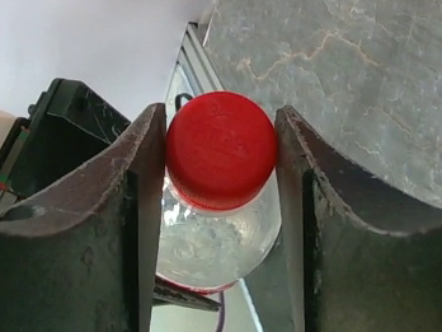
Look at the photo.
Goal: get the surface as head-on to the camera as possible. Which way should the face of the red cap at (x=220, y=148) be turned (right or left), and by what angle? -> Turn it 2° left
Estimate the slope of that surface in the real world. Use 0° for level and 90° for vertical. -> 68°
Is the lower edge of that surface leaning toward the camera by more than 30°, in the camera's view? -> No
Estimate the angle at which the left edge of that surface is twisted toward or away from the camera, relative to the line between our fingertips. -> 2° toward
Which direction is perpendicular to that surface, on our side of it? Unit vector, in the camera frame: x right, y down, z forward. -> [0.03, -0.21, -0.98]
